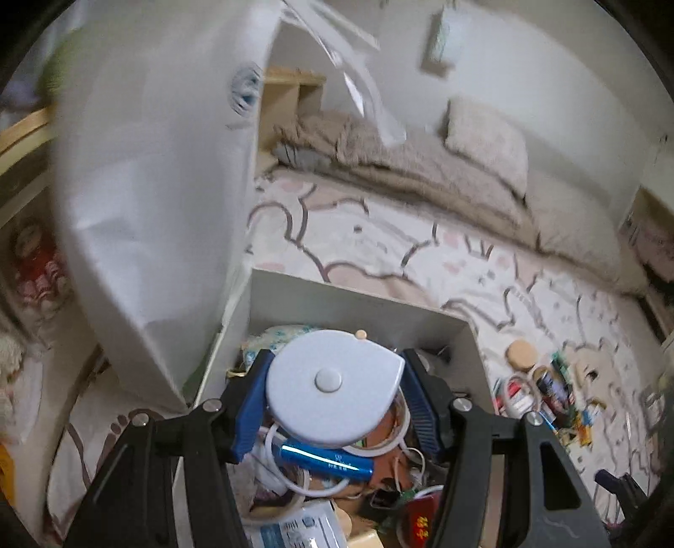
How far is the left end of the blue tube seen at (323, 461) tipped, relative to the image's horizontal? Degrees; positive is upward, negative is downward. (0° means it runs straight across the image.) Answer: 15
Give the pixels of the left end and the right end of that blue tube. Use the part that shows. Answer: (274, 446) and (373, 472)
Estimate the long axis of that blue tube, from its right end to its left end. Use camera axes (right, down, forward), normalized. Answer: [-0.93, -0.37, -0.05]
